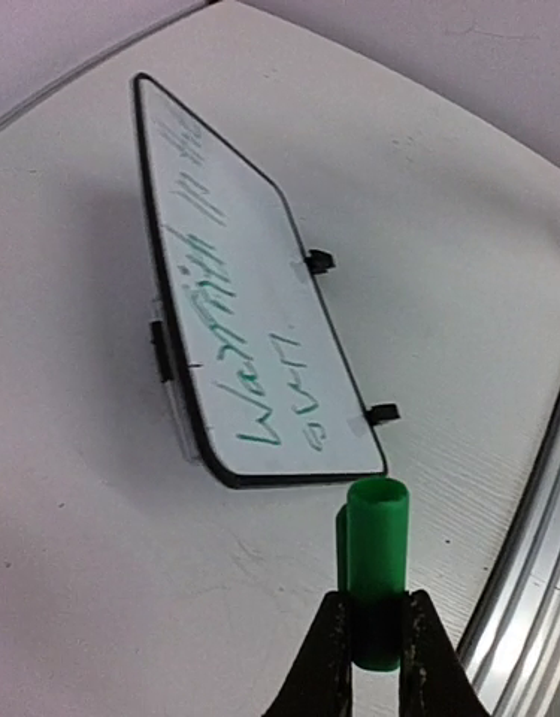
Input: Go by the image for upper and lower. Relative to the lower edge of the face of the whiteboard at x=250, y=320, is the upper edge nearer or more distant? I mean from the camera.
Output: more distant
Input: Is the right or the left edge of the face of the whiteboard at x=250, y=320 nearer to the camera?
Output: left
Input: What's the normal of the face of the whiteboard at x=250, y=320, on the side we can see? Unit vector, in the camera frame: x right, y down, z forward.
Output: x=0.80, y=-0.45, z=-0.40
